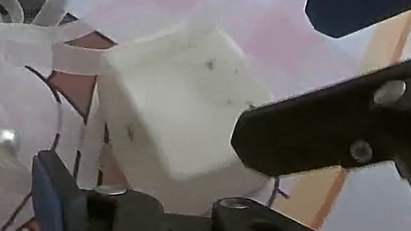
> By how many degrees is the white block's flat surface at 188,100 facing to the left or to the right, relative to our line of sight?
11 degrees to the right
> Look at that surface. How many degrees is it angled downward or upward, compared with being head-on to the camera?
34 degrees upward
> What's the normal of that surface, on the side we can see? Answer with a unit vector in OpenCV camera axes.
x=0.18, y=-0.54, z=-0.82
